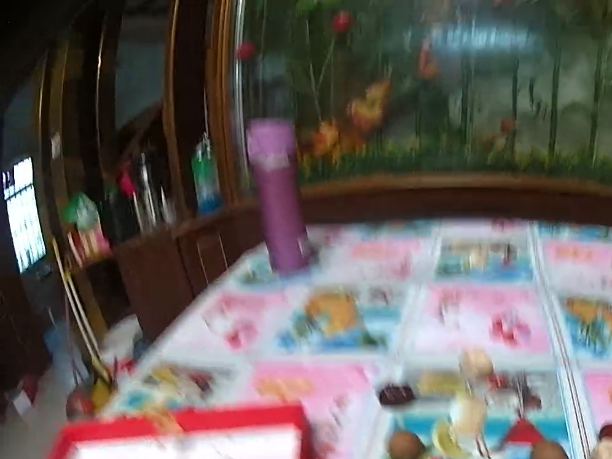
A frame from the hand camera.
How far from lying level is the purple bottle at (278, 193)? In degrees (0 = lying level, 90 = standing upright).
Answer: 89 degrees.
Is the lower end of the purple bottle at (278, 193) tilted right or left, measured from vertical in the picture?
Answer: Right.
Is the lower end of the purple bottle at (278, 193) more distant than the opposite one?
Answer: Yes.
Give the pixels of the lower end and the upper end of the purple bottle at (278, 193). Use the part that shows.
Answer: (293, 272) and (270, 115)
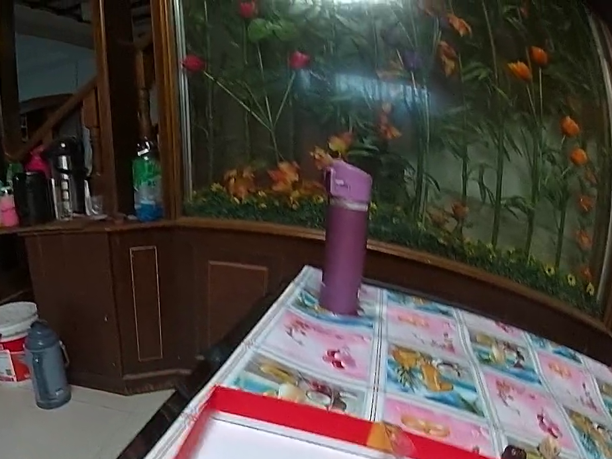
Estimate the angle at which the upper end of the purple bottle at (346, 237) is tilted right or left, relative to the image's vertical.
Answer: Right by 5 degrees.
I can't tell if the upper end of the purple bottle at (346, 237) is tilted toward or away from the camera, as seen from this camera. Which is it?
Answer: Toward.
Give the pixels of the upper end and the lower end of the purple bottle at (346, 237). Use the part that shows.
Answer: (350, 161) and (338, 314)
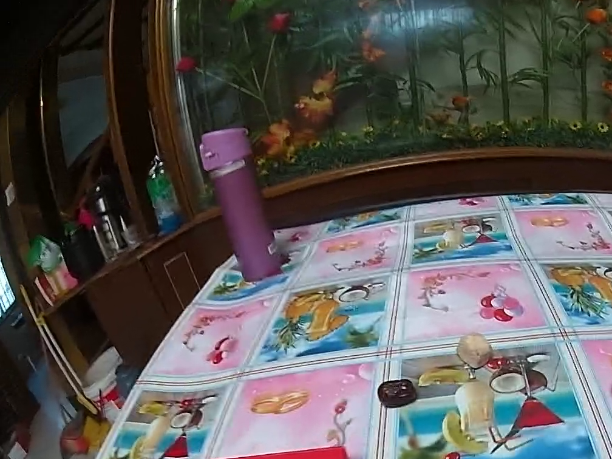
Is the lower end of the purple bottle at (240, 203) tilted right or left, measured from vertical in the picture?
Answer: Right.
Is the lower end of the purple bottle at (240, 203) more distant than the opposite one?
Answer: Yes.
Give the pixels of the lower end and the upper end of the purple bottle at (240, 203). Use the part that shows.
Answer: (267, 279) and (220, 127)
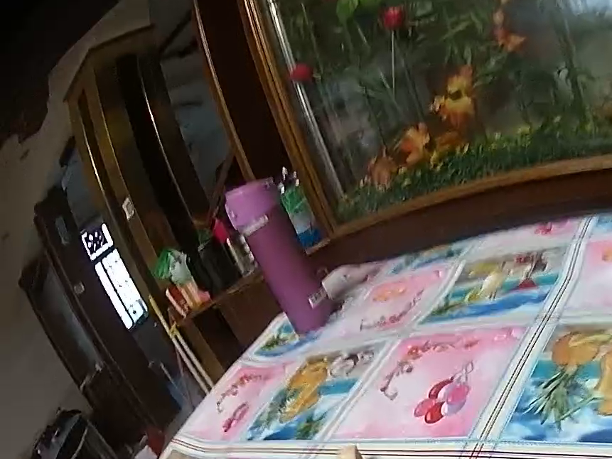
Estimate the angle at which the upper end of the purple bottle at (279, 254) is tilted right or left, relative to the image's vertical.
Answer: Left by 29 degrees.
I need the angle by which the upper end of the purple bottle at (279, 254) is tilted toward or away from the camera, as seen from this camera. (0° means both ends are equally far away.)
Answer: Toward by 6 degrees.
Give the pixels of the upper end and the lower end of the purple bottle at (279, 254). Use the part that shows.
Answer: (242, 182) and (321, 326)
